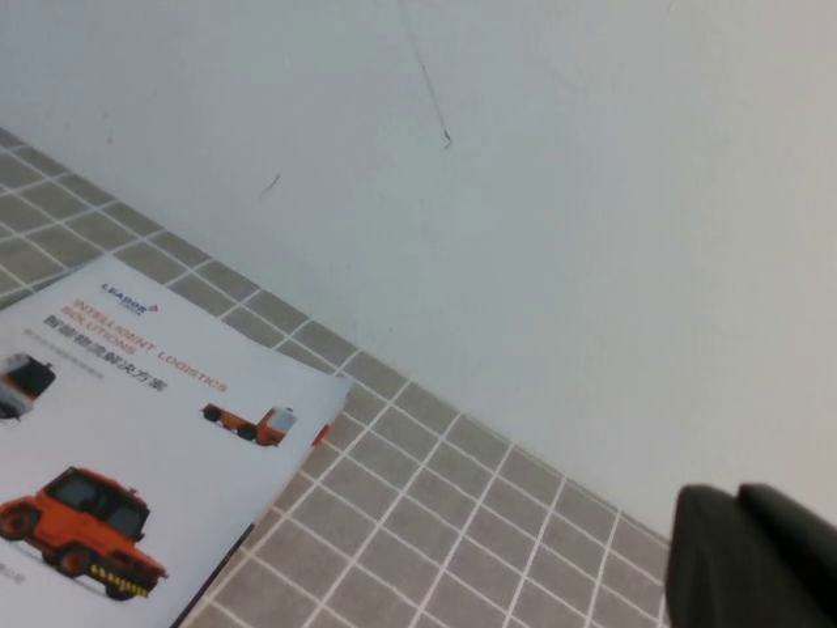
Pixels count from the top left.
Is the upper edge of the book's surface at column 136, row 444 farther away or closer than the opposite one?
Farther away
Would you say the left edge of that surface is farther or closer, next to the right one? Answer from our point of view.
Closer
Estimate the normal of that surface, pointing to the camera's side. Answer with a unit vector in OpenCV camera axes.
(0.42, -0.78, -0.46)
